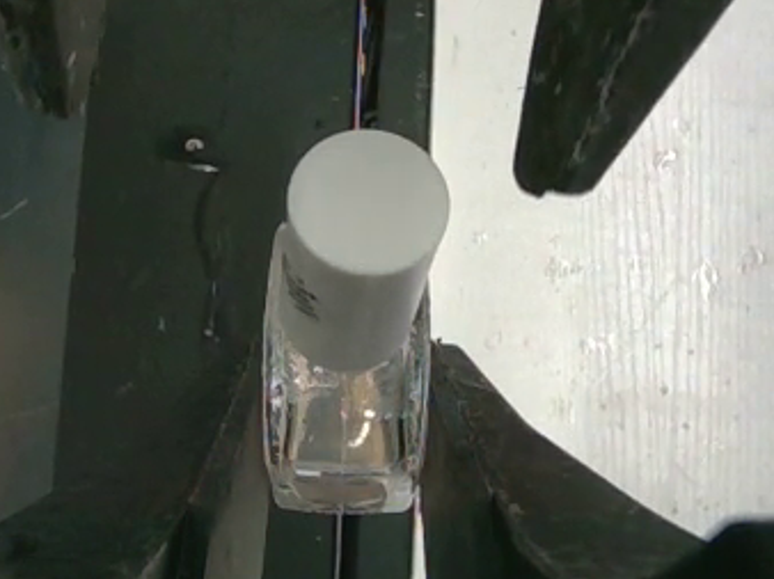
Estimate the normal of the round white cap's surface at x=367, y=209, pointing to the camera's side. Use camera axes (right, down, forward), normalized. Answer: (0.06, -0.25, -0.97)
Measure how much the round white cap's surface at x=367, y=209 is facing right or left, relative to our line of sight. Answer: right by 2°
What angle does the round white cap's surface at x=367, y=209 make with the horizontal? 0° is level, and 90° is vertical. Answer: 11°
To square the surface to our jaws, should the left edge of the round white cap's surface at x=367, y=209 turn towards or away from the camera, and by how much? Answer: turn it away from the camera by 2°
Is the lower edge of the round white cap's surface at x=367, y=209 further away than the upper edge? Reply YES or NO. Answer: NO
